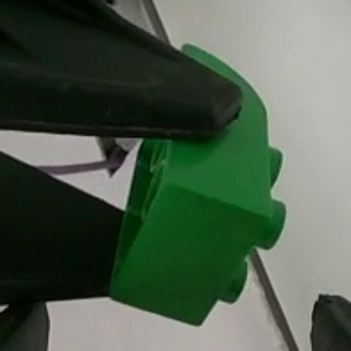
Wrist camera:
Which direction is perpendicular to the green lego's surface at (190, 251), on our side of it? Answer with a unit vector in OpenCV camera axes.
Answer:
(-0.10, 0.59, -0.80)
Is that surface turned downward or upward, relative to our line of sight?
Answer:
down
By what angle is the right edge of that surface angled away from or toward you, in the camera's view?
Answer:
6° toward
